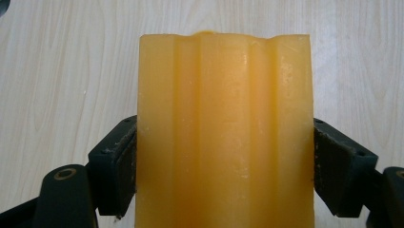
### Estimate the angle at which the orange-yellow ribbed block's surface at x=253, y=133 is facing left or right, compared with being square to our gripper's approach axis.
right by 6°

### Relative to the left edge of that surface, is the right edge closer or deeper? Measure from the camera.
deeper

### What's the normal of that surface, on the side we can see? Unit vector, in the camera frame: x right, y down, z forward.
x=0.09, y=-0.04, z=-1.00

